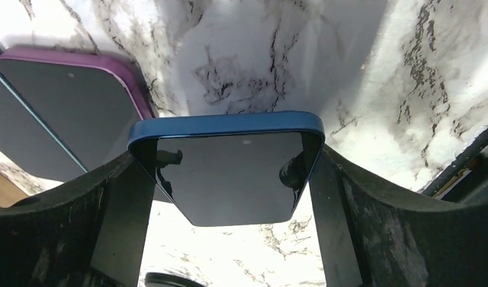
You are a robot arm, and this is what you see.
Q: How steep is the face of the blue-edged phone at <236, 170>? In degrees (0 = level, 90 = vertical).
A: 15 degrees
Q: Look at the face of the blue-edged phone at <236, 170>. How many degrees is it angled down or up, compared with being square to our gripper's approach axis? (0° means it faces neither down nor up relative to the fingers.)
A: 6 degrees down
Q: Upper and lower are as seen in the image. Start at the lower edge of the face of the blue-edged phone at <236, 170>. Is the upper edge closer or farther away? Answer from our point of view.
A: closer
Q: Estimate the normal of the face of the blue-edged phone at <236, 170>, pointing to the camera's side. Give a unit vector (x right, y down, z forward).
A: [0.04, 0.89, -0.45]
